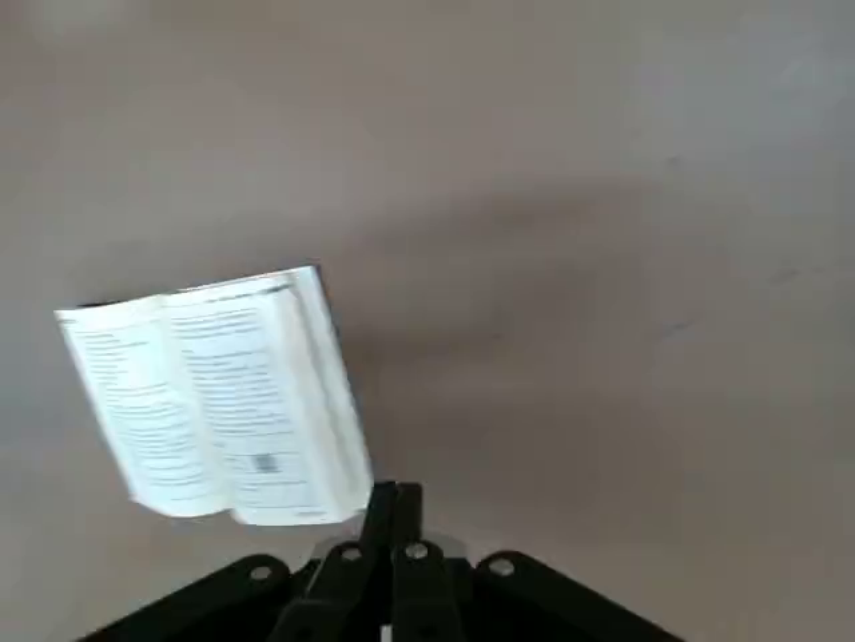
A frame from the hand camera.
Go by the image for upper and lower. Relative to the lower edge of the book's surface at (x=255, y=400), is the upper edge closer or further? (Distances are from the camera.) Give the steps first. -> Normal (right, down, forward): [-0.32, 0.28, -0.90]
Result: closer
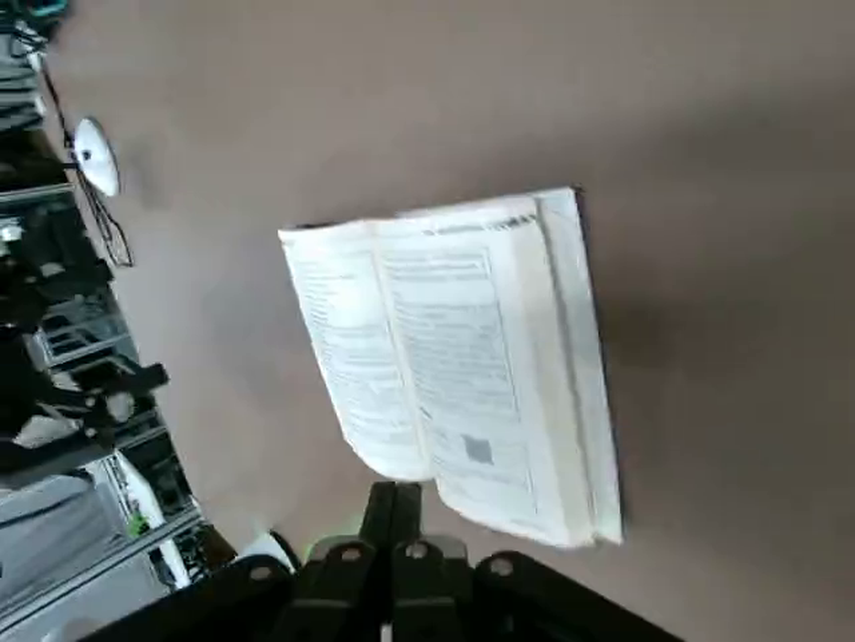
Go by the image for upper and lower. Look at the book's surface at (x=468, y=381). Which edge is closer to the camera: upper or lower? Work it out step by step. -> Normal (right, down, forward): [-0.70, 0.33, -0.63]
Result: upper
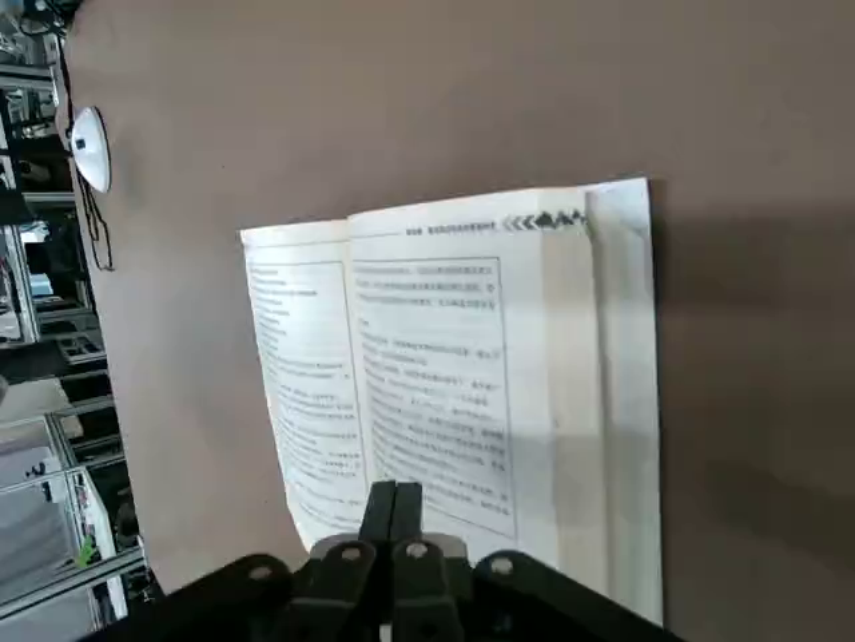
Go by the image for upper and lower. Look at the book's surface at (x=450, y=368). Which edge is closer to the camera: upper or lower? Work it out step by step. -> Normal (right, down, forward): [-0.74, 0.16, -0.66]
Result: upper
